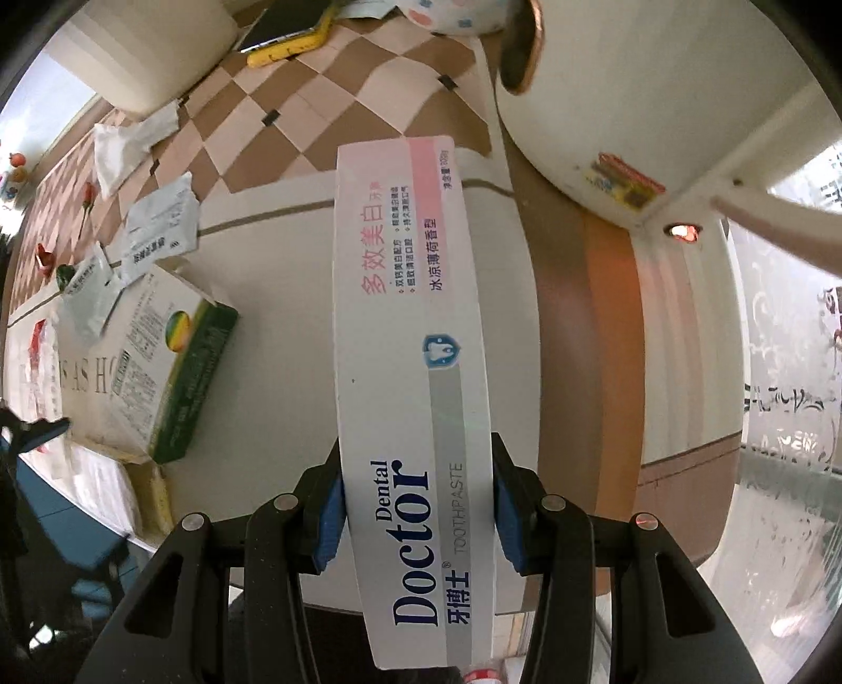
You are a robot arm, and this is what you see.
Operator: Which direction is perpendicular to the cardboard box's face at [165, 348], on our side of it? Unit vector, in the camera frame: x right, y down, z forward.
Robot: x=0.00, y=-0.09, z=-1.00
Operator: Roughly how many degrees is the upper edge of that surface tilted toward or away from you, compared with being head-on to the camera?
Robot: 6° away.
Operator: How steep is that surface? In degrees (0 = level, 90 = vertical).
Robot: 5°.
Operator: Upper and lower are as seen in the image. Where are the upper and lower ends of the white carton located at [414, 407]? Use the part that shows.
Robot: [400, 137] and [432, 671]
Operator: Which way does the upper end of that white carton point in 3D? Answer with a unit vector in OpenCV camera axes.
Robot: x=-0.06, y=-0.98, z=0.19
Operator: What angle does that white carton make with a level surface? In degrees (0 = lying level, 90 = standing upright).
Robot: 6°.
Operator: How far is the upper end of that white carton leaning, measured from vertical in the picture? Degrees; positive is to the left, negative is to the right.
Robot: 4
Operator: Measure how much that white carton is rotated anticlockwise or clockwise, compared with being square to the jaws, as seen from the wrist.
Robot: 4° anticlockwise.
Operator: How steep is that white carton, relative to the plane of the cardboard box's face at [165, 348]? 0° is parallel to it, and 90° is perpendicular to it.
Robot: 6°.
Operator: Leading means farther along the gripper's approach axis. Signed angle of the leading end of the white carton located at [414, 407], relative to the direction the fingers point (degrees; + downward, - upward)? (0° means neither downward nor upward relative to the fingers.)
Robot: -66
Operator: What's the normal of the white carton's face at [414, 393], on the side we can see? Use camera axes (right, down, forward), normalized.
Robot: x=-0.04, y=-0.20, z=-0.98
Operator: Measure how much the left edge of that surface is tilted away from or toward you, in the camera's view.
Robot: 3° away.
